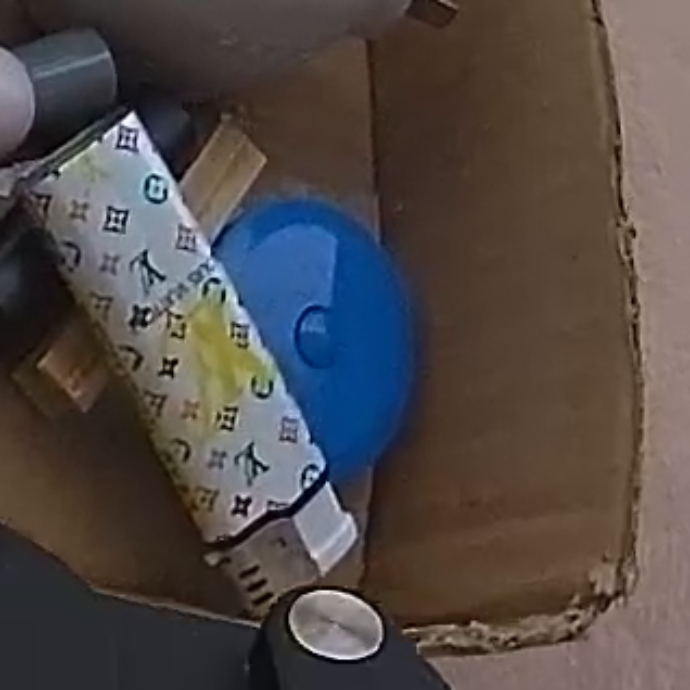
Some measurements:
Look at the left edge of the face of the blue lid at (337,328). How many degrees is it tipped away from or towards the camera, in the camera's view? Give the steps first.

Normal (right, down, forward): [0.64, -0.20, -0.74]
Result: Towards by 40°.

